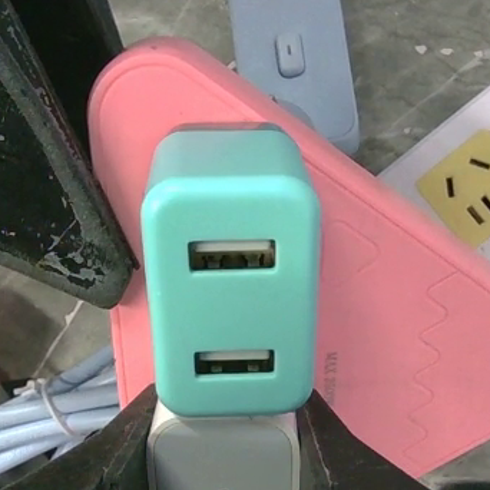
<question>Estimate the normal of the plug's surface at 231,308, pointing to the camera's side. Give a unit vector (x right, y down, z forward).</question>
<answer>x=0.01, y=0.36, z=-0.93</answer>
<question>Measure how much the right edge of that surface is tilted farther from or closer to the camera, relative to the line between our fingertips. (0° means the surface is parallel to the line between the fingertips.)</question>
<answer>farther by 2°</answer>
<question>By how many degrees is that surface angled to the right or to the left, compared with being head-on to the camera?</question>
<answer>left by 1°</answer>
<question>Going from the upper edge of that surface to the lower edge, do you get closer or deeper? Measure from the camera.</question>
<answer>deeper</answer>
